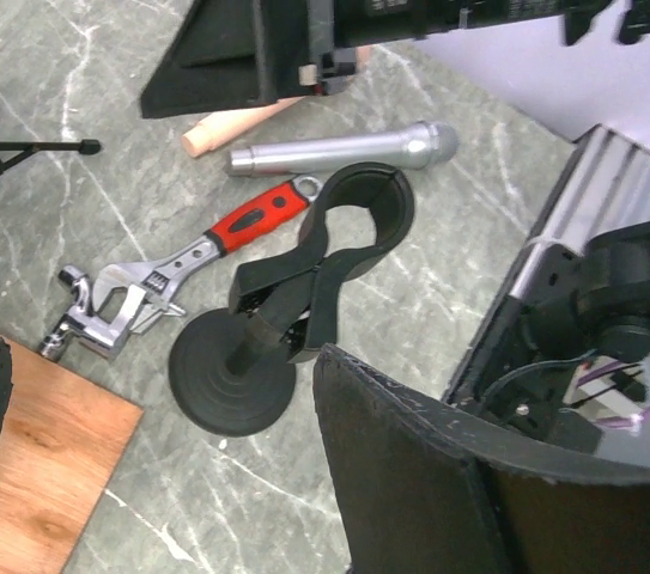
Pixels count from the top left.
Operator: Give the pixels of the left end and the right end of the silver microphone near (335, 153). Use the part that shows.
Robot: (226, 164) and (459, 142)
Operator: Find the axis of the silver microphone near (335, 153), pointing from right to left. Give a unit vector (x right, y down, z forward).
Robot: (-0.92, 0.12, -0.36)
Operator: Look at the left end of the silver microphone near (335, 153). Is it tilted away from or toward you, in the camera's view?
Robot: Toward me.
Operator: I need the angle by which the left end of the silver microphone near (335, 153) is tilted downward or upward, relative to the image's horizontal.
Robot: 6 degrees downward.
